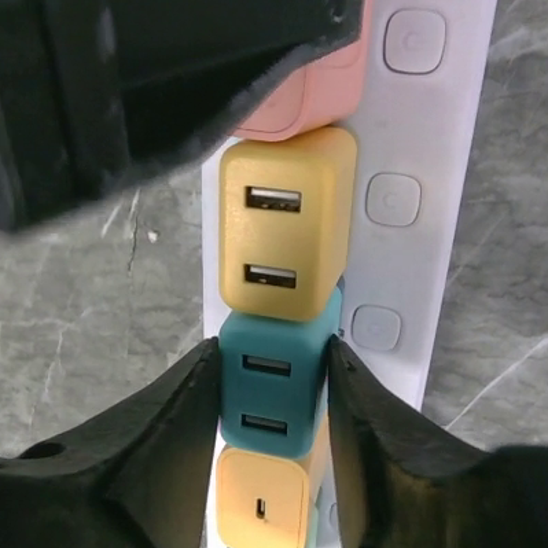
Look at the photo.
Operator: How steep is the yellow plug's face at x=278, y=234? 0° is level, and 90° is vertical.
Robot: 5 deg.
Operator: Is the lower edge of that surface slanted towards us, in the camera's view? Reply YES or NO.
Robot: NO
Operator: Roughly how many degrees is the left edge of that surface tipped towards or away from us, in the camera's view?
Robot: 12 deg away.
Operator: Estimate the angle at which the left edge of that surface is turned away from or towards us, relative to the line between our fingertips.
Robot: 9 deg away.
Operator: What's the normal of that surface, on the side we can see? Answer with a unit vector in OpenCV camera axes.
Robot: [-0.21, 0.36, -0.91]
